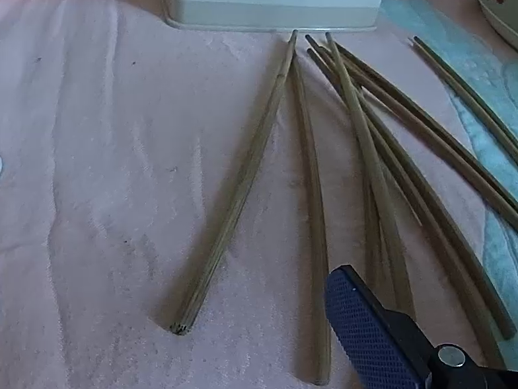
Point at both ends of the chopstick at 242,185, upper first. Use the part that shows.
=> 296,31 and 179,335
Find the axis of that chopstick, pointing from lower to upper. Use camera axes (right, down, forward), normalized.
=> [0.25, -0.74, 0.63]
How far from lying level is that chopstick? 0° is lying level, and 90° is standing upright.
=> 0 deg
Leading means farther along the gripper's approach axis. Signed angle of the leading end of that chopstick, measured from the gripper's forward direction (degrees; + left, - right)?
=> -28
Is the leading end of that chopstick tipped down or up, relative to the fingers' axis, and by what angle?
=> 33 deg up
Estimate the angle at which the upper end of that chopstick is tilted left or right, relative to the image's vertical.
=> 21 deg right
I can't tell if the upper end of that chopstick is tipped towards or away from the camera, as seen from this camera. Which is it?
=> away
